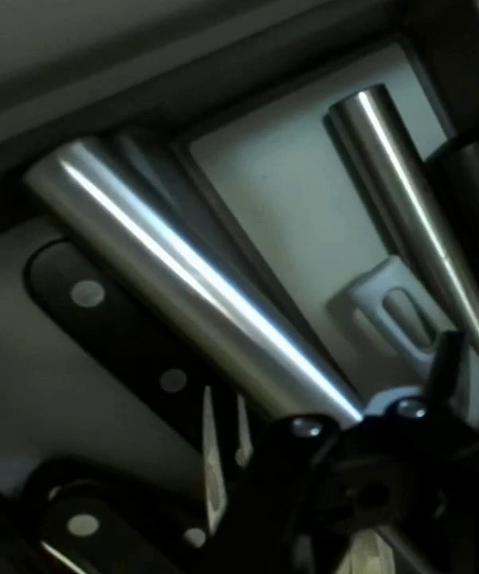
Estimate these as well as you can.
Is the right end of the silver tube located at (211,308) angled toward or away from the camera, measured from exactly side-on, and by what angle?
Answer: away from the camera by 2 degrees
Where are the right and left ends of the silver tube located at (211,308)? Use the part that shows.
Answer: (349,431) and (43,158)
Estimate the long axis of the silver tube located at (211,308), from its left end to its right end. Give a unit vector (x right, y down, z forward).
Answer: (0.70, 0.72, 0.04)
